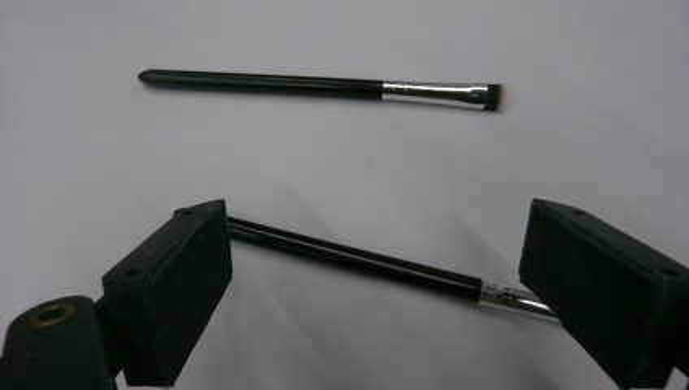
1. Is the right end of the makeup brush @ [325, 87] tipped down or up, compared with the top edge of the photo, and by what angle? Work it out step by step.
Ends: right [500, 97]; left [138, 78]
Result: Down by 3°
